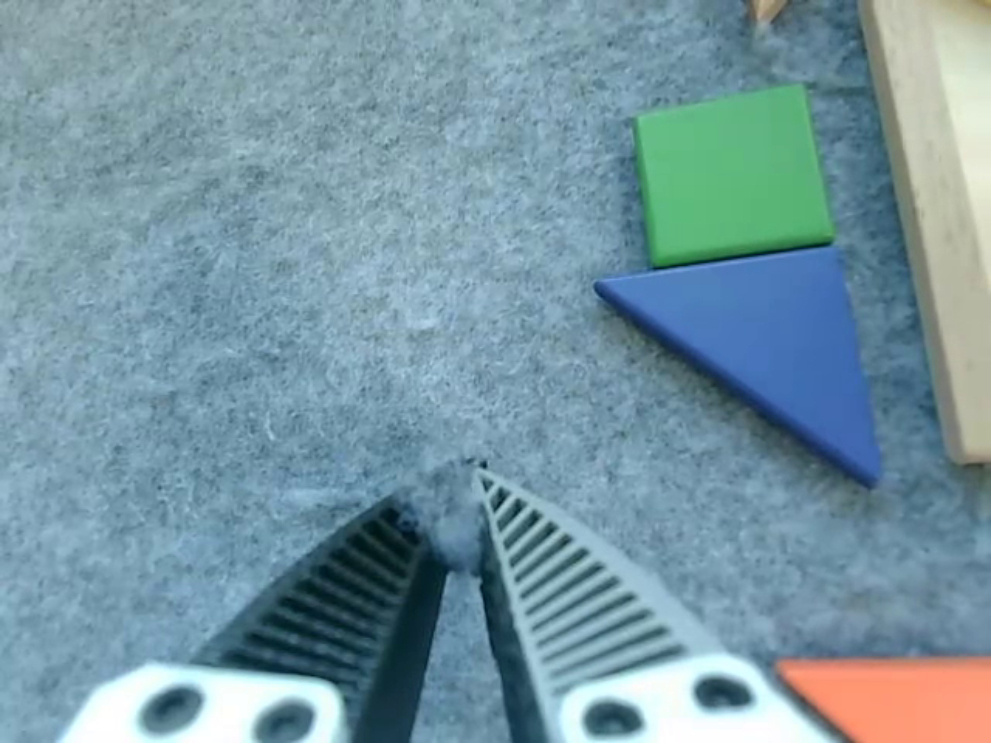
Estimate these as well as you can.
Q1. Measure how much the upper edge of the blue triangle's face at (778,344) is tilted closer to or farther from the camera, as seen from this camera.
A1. farther from the camera by 13 deg

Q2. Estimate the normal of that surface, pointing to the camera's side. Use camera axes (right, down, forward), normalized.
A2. x=-0.26, y=-0.19, z=-0.95

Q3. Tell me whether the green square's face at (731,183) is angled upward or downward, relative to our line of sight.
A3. upward

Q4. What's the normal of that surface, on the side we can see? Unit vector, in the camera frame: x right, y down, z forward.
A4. x=-0.26, y=-0.19, z=-0.95

